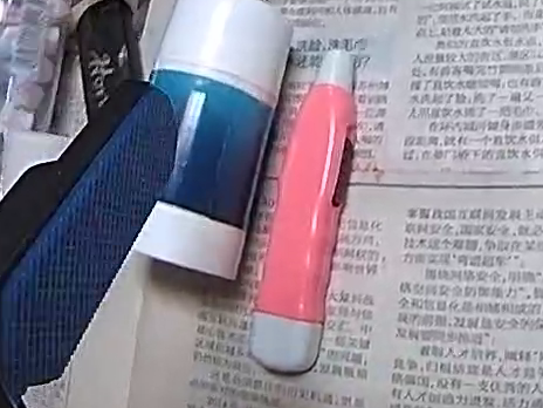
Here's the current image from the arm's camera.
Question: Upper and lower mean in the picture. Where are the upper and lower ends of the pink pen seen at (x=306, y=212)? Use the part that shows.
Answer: (x=338, y=50) and (x=280, y=373)

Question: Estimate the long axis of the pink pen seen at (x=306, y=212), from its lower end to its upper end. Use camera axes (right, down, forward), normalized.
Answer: [0.21, -0.97, 0.10]

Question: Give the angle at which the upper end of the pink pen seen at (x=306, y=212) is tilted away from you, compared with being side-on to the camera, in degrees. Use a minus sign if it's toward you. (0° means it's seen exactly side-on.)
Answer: 6

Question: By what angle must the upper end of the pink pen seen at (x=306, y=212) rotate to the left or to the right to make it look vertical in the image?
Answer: Turn it left by 10°

